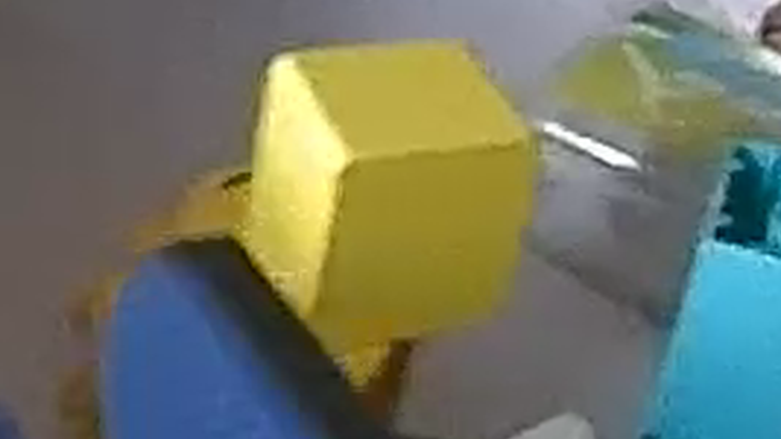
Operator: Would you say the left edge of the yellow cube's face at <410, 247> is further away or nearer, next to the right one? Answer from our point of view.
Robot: nearer
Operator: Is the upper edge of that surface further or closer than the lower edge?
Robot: closer
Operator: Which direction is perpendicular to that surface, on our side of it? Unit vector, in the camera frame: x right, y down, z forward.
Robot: x=0.39, y=0.53, z=-0.76
